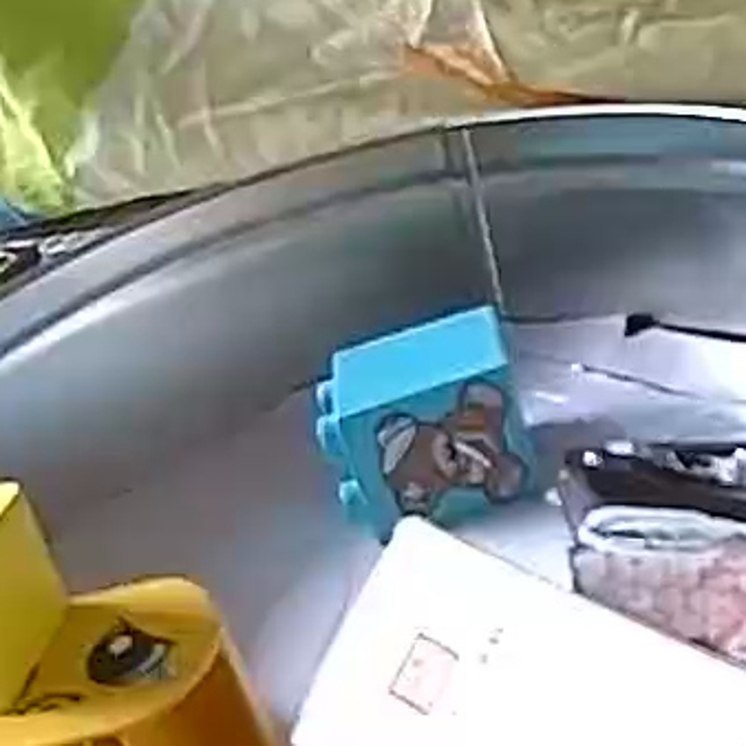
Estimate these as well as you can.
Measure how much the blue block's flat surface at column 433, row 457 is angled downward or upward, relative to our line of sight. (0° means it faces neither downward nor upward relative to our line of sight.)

down by 26 degrees

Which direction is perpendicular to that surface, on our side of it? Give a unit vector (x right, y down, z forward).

(0.02, 0.38, -0.93)

